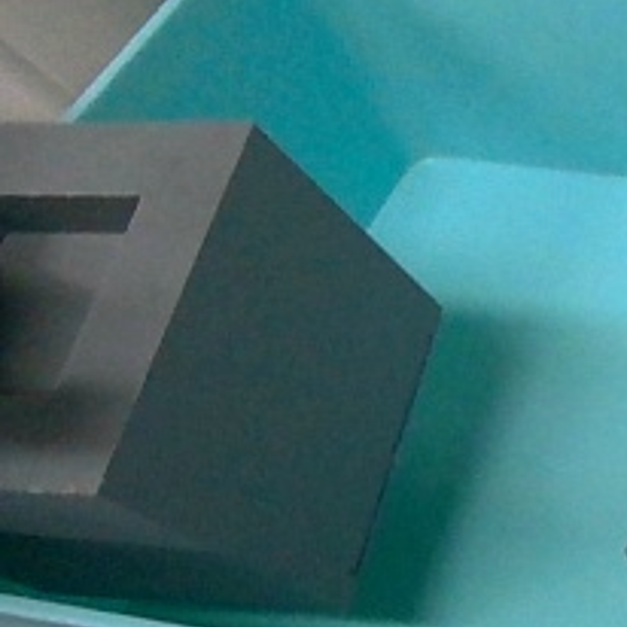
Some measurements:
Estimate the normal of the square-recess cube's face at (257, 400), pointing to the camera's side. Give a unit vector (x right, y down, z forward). x=0.74, y=-0.07, z=-0.67
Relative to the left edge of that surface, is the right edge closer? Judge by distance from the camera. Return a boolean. false
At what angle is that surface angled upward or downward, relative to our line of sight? up by 3 deg
